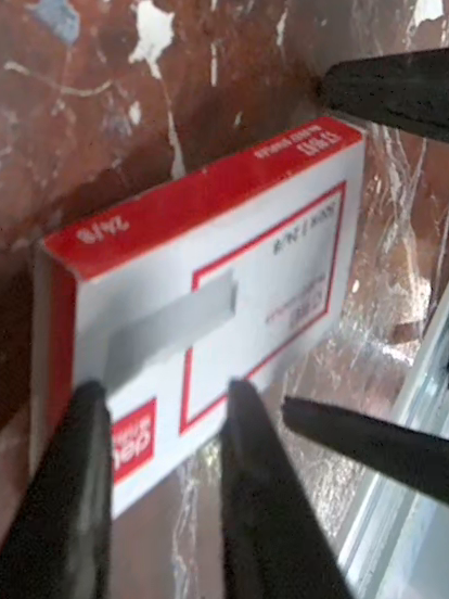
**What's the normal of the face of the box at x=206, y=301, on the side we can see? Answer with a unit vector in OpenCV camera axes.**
x=0.77, y=0.41, z=-0.49

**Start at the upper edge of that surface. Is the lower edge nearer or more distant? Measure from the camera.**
More distant

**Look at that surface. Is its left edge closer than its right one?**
Yes

